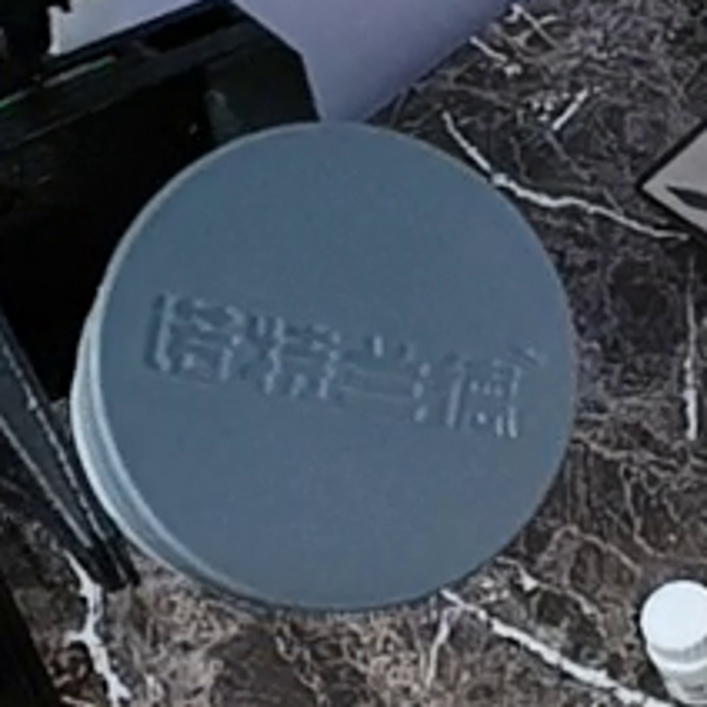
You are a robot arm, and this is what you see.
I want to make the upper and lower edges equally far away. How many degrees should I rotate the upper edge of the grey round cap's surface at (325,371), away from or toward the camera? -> Turn it 7 degrees toward the camera
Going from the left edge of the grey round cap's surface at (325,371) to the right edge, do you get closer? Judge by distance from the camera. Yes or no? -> No
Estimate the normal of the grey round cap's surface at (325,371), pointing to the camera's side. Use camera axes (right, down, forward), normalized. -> [0.25, -0.13, -0.96]
